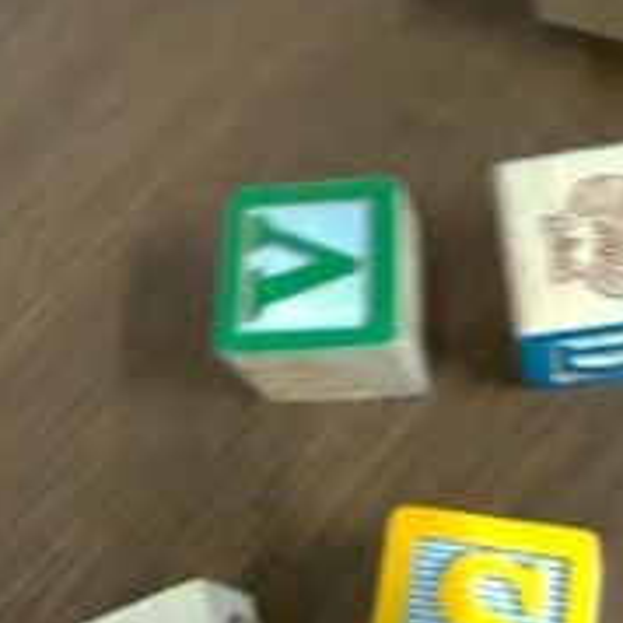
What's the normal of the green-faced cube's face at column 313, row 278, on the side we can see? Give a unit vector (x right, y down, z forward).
[-0.24, -0.31, -0.92]
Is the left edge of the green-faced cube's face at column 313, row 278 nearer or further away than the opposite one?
Further away
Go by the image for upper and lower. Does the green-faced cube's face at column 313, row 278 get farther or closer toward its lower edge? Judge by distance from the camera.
Closer
